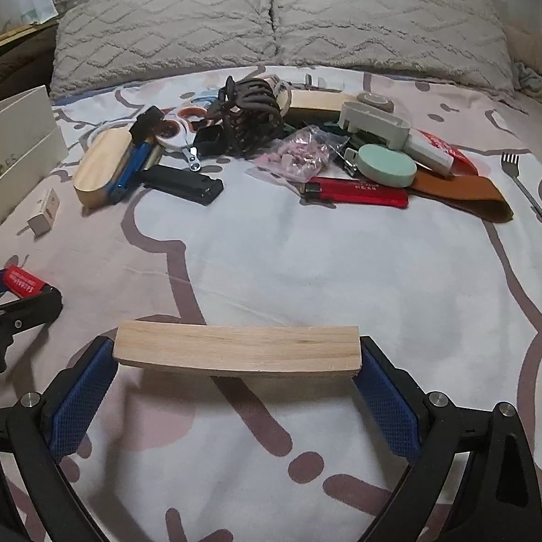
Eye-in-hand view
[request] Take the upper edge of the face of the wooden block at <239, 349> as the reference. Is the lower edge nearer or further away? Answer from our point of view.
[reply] Nearer
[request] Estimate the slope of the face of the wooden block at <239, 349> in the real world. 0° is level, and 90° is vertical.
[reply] 6 deg
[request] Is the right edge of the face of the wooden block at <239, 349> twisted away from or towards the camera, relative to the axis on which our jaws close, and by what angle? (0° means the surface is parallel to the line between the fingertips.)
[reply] Towards by 5 deg
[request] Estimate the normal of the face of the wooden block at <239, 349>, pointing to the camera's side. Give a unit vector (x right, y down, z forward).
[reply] [0.03, -0.57, -0.82]
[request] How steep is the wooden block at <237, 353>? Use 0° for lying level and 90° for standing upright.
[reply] 4 deg
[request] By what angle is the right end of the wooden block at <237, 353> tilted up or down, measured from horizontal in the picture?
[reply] Down by 2 deg
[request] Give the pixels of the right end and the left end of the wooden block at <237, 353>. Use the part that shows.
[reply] <361, 351> and <114, 342>
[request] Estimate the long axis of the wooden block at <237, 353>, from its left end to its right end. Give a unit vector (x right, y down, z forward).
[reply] [1.00, 0.01, 0.03]
